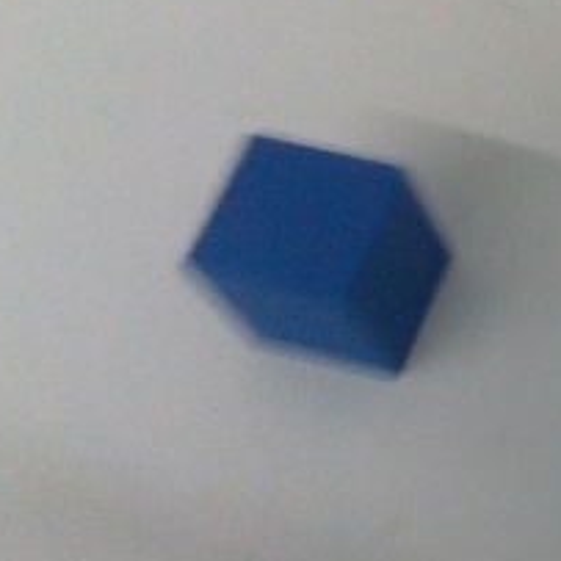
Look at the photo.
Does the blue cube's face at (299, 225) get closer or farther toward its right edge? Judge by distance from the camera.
closer
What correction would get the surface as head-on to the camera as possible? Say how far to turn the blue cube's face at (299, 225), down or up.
turn it down by 25 degrees
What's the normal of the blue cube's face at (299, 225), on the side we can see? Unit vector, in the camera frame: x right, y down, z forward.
(-0.25, -0.37, -0.89)
